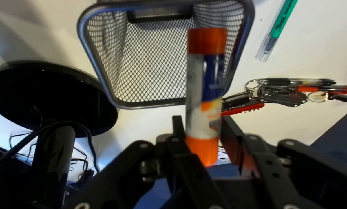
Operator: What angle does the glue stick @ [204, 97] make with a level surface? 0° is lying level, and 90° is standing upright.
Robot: 37°
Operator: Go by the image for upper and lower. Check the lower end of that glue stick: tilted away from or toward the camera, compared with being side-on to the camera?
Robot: away
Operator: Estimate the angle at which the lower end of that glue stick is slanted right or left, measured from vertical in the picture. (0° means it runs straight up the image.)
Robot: left by 1°
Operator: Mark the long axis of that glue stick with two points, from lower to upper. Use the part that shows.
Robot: [202, 165] and [206, 27]
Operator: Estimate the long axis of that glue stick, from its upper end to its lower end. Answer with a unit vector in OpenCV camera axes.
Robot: [0.02, 0.94, 0.33]
